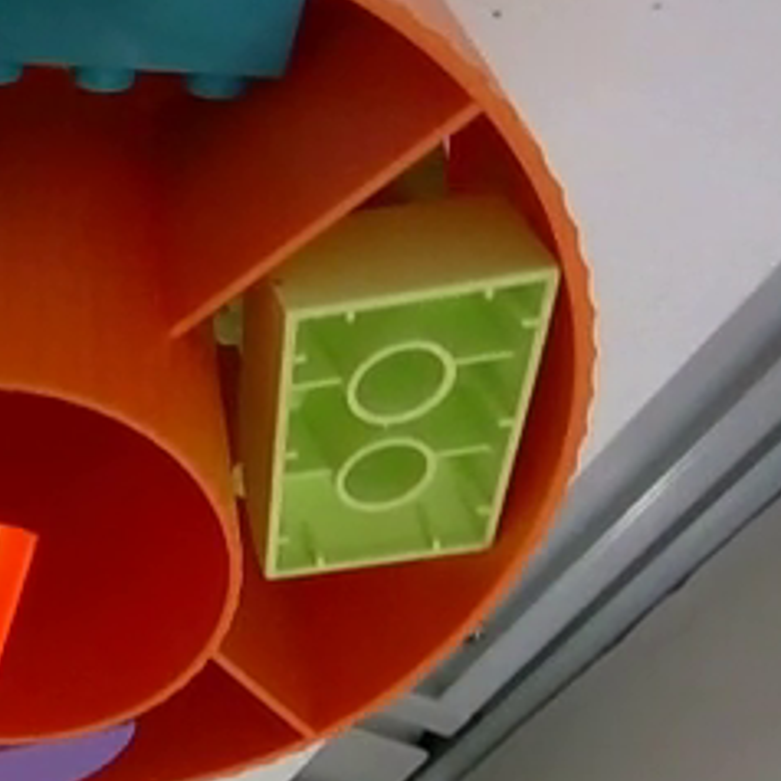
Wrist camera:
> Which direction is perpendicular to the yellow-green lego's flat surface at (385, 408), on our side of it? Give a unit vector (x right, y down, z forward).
x=0.24, y=0.64, z=-0.73
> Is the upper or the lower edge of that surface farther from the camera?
Lower.
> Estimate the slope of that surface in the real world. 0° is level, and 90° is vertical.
8 deg.
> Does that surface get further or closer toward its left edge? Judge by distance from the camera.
Closer.
